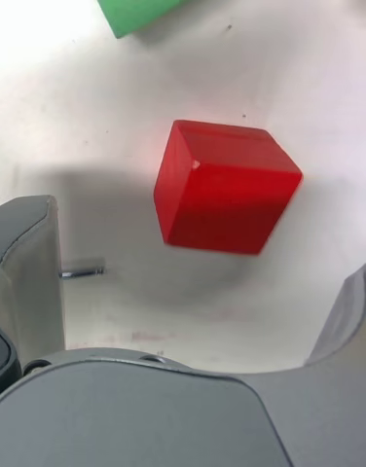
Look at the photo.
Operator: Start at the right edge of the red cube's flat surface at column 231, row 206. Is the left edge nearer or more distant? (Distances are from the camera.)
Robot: Nearer.
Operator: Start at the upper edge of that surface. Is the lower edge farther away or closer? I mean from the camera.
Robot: Farther away.
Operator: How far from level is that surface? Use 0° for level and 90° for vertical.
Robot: 2°.
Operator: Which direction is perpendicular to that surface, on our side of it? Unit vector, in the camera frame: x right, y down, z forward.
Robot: [0.14, 0.62, -0.77]
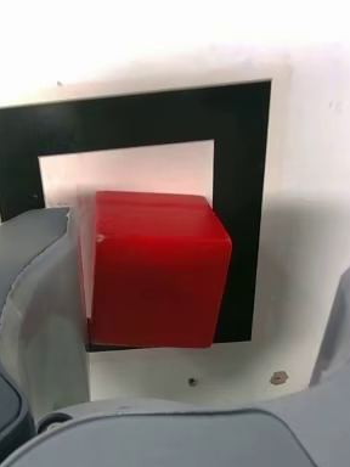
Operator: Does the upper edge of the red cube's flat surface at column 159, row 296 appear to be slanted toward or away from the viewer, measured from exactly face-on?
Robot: Toward the viewer.
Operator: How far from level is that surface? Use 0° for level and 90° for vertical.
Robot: 2°.
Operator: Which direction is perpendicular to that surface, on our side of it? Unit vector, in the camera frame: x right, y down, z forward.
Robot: [0.14, 0.39, -0.91]
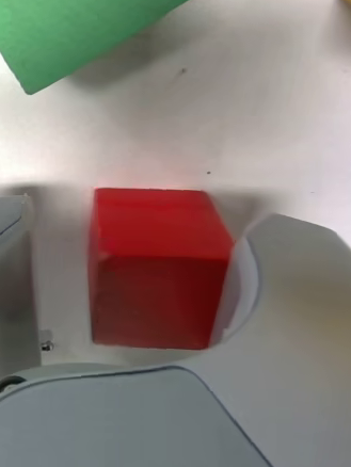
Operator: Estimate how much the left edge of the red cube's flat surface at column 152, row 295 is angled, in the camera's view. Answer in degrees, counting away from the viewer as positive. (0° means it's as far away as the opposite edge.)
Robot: -7
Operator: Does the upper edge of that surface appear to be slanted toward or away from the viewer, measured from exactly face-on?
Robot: Toward the viewer.
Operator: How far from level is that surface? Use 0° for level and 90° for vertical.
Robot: 5°.
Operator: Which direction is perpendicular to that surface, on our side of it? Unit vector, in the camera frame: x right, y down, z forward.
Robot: [0.15, 0.52, -0.84]
